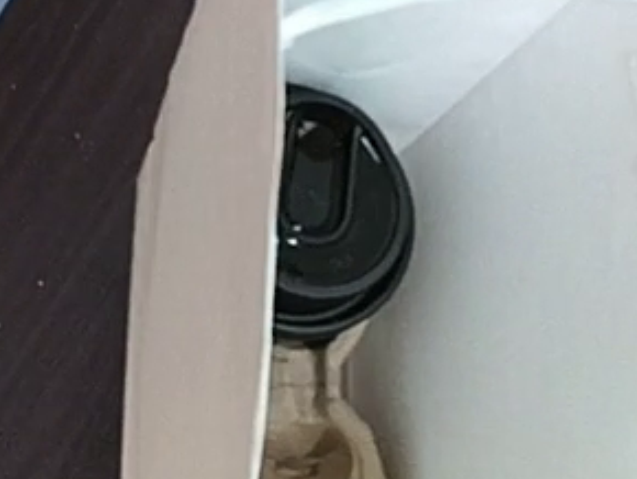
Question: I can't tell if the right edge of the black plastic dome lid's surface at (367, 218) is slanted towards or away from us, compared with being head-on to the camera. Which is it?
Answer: Away from us.

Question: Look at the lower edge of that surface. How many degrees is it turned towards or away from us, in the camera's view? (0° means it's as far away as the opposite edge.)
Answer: 10° towards us.

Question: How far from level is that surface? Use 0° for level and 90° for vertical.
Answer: 27°.

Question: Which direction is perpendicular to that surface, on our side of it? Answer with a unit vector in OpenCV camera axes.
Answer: (0.26, -0.14, -0.96)

